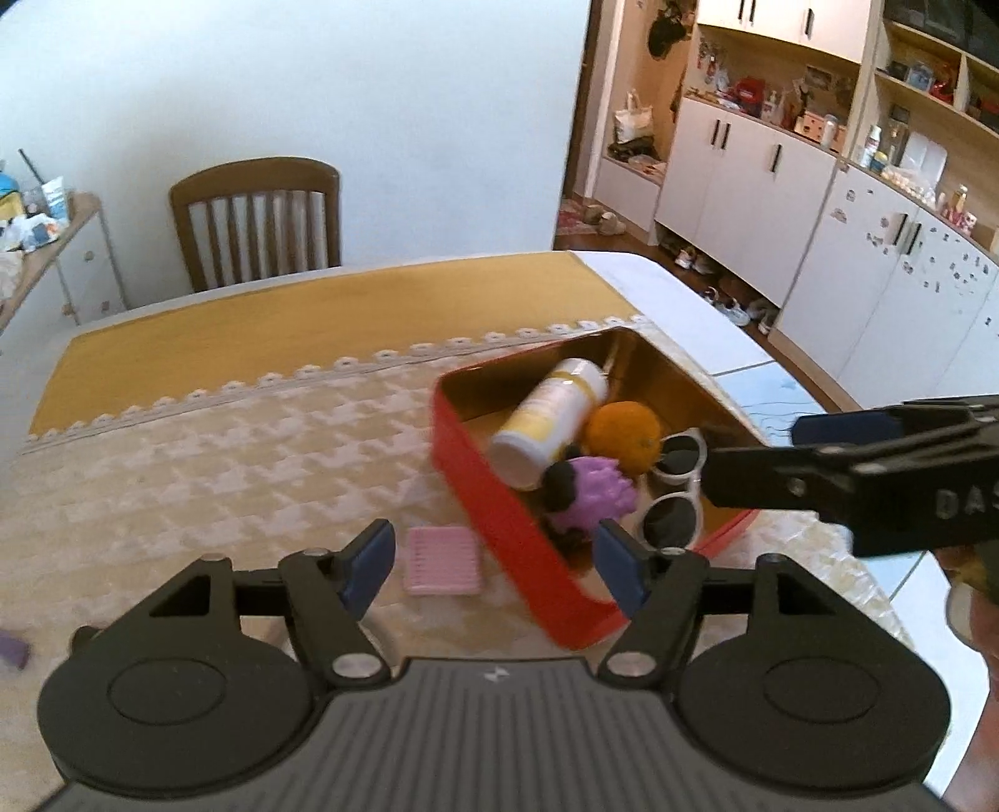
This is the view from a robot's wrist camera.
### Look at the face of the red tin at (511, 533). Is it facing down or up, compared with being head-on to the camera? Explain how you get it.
Normal (right, down, forward): (-0.85, 0.27, -0.45)
Result: down

